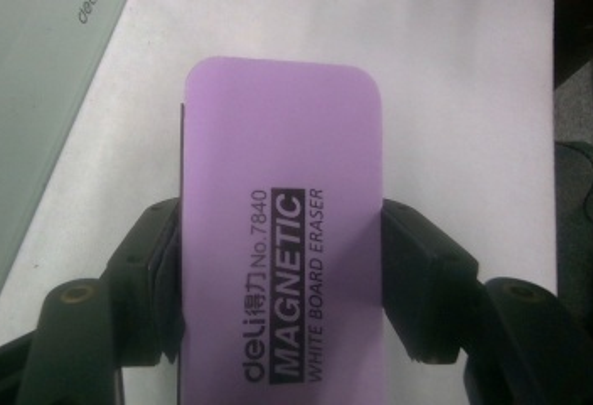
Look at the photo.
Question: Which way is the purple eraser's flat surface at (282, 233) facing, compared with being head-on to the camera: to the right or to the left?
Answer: right

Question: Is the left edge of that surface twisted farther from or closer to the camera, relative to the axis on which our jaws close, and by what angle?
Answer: 8° closer

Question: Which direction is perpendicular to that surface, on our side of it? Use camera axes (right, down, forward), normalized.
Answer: [0.28, -0.10, -0.95]

